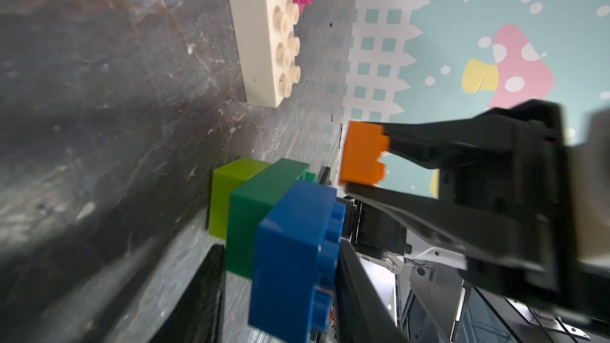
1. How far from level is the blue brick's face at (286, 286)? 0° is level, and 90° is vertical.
84 degrees
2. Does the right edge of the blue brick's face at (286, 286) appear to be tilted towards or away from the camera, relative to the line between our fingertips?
Towards the camera
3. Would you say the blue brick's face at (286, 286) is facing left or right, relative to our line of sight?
Left
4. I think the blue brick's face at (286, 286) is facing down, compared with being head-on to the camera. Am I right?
Yes
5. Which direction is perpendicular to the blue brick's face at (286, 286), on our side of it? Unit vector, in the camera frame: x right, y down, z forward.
x=-0.15, y=0.26, z=-0.95
